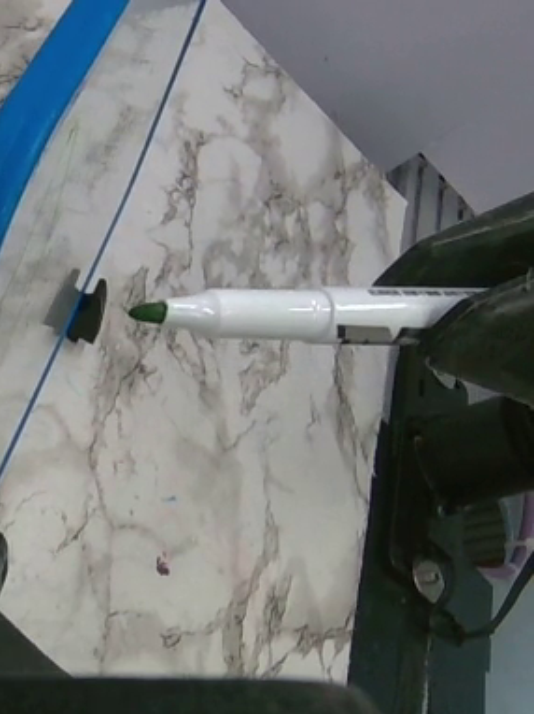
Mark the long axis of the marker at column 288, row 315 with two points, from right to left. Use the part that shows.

column 476, row 315 and column 129, row 316

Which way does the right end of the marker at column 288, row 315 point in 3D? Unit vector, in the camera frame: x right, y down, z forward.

[0.82, 0.01, 0.58]

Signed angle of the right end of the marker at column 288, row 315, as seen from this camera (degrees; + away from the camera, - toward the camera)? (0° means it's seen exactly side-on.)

38

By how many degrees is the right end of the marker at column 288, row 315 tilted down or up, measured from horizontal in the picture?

0 degrees

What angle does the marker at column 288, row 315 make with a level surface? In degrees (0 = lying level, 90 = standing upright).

19 degrees

